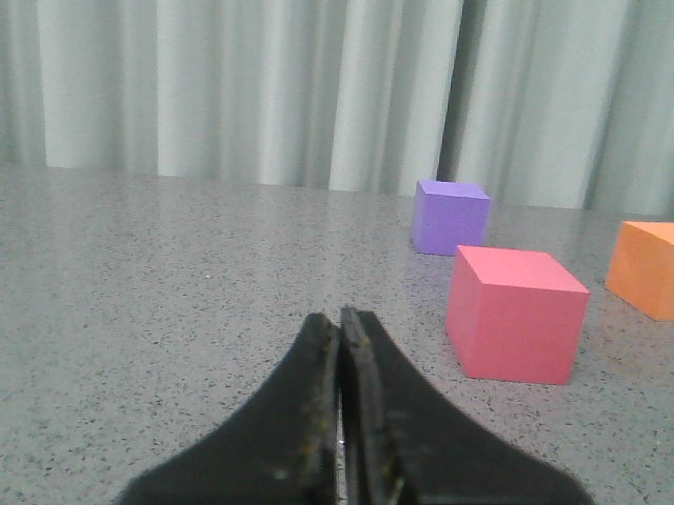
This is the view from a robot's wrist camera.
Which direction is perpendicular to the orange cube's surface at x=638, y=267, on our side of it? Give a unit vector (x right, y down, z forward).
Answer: [-0.98, 0.00, -0.20]
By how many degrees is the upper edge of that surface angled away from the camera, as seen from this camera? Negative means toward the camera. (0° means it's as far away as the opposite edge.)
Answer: -1
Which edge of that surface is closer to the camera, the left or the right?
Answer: the right edge
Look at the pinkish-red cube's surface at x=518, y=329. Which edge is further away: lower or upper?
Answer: the lower edge
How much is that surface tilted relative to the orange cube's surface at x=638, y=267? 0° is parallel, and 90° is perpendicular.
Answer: 78°
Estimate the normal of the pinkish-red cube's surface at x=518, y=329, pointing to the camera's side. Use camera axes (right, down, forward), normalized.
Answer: [-0.02, 0.36, -0.93]
